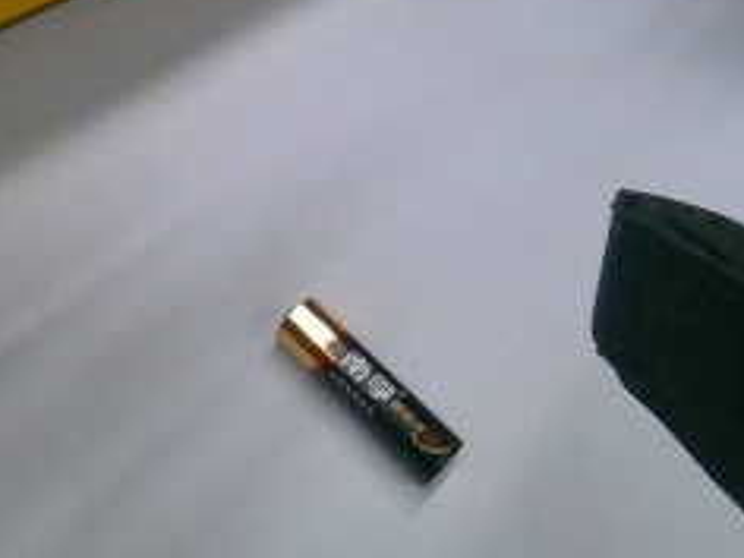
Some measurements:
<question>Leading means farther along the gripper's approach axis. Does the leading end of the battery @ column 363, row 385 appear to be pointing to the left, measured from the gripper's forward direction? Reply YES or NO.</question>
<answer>YES</answer>
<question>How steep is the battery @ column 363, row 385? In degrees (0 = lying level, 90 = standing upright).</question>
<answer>0 deg.</answer>
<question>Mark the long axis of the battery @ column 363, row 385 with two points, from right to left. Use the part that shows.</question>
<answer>column 445, row 464 and column 288, row 313</answer>
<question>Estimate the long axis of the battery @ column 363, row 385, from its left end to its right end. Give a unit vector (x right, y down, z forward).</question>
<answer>x=0.74, y=0.66, z=-0.14</answer>
